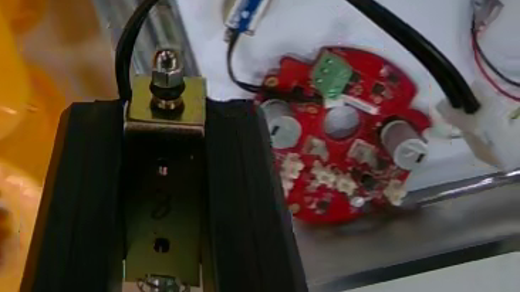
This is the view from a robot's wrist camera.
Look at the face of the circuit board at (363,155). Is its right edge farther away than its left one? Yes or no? Yes
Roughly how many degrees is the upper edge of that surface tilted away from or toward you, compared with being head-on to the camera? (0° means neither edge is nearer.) 37 degrees toward
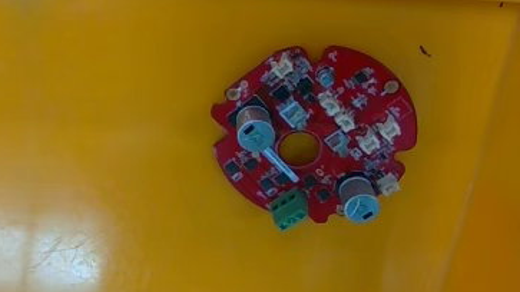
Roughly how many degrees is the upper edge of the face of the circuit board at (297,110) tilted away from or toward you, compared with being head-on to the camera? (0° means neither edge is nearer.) 29 degrees toward
